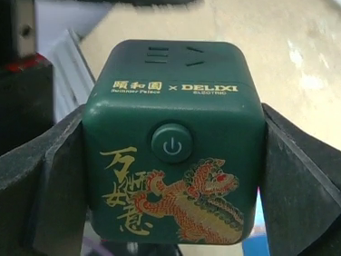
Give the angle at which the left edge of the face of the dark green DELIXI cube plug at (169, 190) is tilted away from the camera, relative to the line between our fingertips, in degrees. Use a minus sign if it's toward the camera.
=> 2
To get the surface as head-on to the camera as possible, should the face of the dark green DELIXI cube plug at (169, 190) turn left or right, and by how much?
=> turn it 4 degrees right
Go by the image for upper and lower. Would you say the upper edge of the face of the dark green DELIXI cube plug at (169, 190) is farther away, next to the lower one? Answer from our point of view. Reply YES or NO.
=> NO
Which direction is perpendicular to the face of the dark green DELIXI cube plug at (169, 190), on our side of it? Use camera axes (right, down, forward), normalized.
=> x=-0.06, y=0.46, z=-0.89
